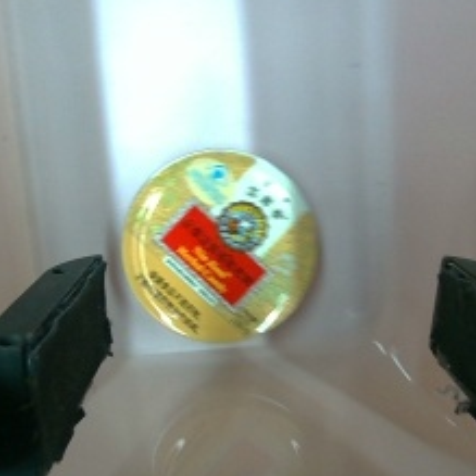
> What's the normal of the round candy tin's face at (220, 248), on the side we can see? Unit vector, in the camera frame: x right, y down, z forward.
x=0.08, y=0.12, z=-0.99
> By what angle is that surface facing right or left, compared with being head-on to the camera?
Right by 2 degrees.
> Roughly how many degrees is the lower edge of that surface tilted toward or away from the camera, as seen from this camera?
Away by 8 degrees.
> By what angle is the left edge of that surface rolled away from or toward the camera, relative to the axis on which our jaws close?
Toward by 3 degrees.
